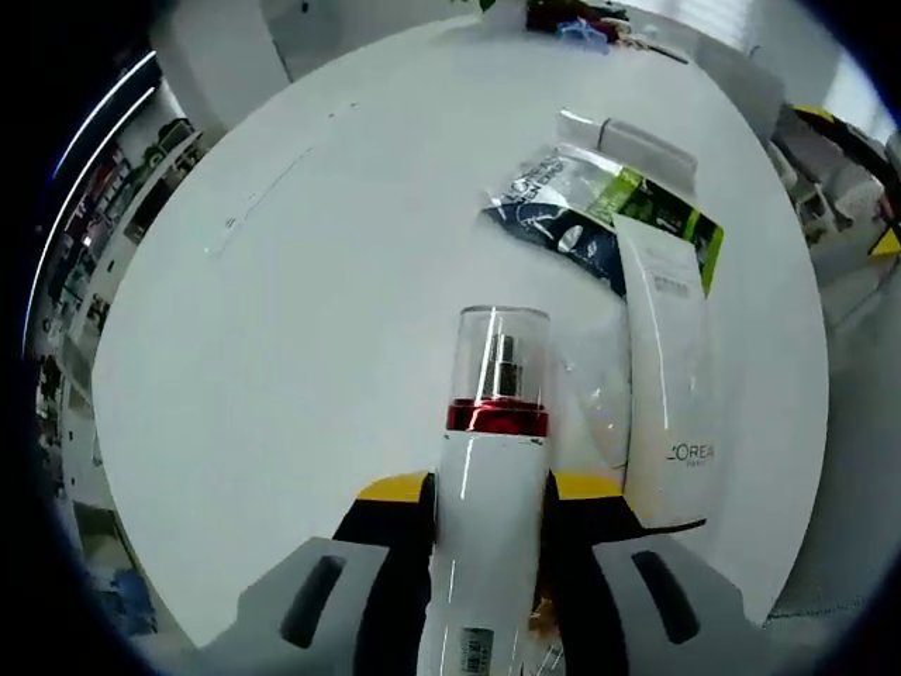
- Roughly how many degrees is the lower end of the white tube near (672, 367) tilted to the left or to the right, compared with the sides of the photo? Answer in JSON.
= {"direction": "right", "degrees": 3}
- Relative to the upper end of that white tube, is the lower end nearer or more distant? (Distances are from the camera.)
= nearer
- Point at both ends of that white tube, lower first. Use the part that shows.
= (663, 527) and (645, 208)
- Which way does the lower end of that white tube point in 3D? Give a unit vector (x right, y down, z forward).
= (-0.19, 0.91, -0.37)
